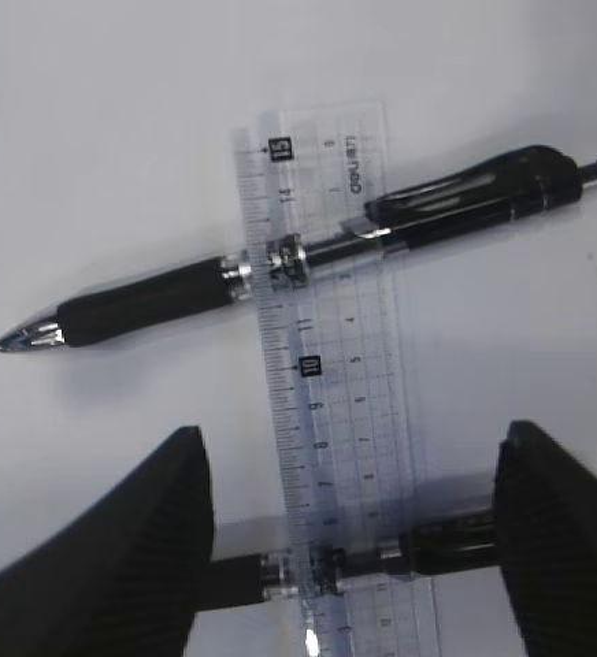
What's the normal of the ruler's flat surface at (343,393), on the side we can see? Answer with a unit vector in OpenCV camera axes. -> (0.00, 0.22, -0.97)
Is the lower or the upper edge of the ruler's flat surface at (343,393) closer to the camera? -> Upper
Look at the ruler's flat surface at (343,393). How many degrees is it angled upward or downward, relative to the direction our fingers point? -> Up by 14°
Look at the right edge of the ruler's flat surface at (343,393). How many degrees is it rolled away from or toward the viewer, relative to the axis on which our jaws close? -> Away by 3°
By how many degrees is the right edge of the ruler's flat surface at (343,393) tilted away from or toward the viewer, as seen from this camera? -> Away by 4°
